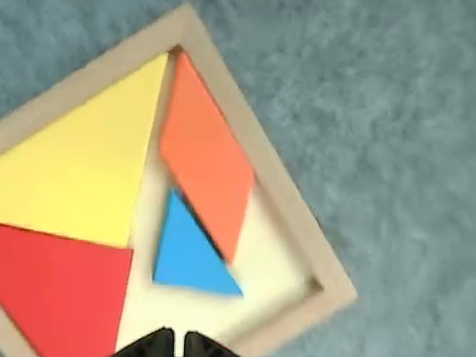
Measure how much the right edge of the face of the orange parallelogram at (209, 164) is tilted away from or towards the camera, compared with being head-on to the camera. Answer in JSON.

{"direction": "away", "degrees": 6}

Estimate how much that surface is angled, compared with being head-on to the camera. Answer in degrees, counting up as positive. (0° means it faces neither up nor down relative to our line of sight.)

2

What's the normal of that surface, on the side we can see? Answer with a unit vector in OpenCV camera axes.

[0.17, -0.01, -0.99]

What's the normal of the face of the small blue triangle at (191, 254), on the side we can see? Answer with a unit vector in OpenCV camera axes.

[0.19, 0.05, -0.98]

